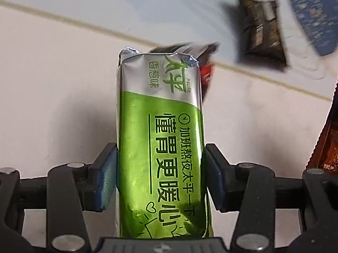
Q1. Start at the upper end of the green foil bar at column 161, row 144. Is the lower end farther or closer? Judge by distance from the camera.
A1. closer

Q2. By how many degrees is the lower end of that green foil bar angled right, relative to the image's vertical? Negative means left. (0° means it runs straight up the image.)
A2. 3

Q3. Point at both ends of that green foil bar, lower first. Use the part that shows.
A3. column 166, row 240 and column 157, row 47

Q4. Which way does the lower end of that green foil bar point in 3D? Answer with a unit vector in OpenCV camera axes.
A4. (0.05, 0.95, -0.30)

